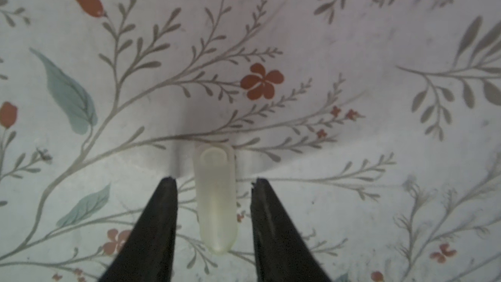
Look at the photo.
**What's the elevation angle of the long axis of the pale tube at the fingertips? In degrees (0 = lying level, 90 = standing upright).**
10 degrees

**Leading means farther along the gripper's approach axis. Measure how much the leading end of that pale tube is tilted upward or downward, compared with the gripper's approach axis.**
up by 71 degrees

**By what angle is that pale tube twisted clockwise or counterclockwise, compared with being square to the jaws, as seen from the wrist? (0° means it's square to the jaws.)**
CCW by 2 degrees

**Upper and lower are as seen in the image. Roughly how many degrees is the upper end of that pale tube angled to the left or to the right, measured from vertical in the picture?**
left by 2 degrees

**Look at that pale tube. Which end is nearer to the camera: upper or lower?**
upper

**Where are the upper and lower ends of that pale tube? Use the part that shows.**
(214, 143) and (218, 254)

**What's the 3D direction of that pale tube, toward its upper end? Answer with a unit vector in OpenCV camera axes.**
(0.00, -0.90, -0.44)

